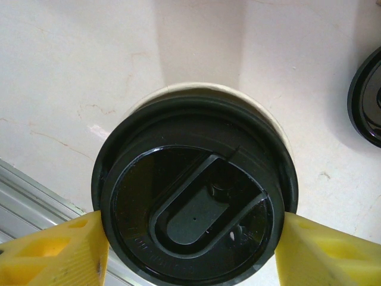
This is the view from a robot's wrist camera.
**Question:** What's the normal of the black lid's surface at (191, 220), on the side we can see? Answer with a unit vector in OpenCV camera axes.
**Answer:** (-0.05, 0.23, -0.97)

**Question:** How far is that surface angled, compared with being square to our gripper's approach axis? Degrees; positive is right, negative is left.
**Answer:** -3

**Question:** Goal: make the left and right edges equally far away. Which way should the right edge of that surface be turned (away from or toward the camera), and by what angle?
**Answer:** turn it away from the camera by 3°

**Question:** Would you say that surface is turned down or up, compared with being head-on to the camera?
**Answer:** down

